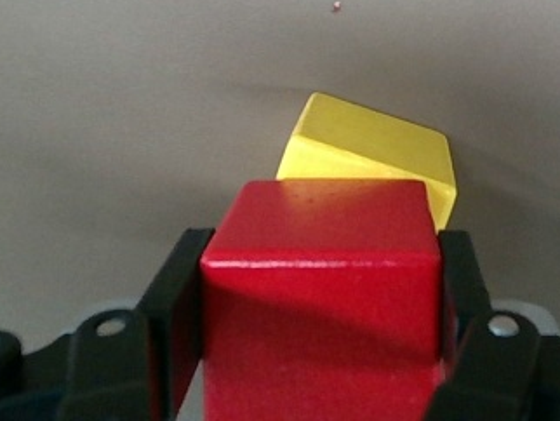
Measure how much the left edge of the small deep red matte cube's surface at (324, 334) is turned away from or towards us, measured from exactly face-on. away by 3 degrees
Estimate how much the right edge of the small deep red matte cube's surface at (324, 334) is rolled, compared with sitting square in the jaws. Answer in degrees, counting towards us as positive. 0
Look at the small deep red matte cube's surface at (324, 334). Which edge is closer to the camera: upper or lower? upper
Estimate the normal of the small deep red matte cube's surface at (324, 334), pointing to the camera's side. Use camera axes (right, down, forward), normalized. x=-0.12, y=0.33, z=-0.94
